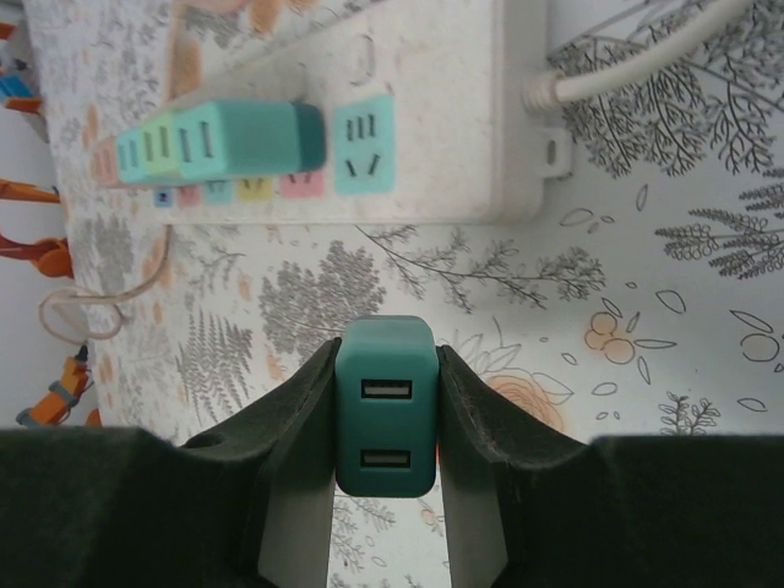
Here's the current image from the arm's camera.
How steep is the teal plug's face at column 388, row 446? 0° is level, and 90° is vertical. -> 47 degrees
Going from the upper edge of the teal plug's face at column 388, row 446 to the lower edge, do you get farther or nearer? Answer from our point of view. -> farther
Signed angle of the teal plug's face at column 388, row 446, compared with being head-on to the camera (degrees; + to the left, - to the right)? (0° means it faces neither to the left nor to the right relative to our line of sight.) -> -2
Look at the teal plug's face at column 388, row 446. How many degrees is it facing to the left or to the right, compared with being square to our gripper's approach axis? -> to the right by 3 degrees
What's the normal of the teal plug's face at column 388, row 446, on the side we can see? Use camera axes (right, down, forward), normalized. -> [0.03, 0.17, -0.99]
